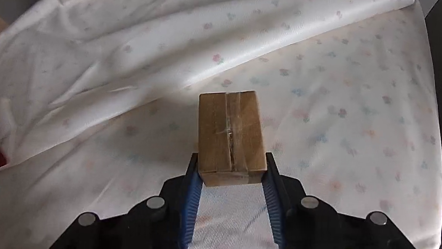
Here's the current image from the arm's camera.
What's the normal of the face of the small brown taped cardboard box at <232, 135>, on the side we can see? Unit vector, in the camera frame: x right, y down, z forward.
(-0.05, -0.56, -0.83)
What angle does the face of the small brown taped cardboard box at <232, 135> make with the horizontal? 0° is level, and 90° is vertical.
3°
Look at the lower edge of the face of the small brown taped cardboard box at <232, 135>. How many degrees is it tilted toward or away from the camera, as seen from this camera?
toward the camera by 31°
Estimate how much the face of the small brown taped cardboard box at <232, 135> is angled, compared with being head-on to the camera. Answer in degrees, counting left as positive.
1
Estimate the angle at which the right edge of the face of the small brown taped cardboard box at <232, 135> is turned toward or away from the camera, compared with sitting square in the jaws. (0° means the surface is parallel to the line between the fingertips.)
toward the camera by 1°
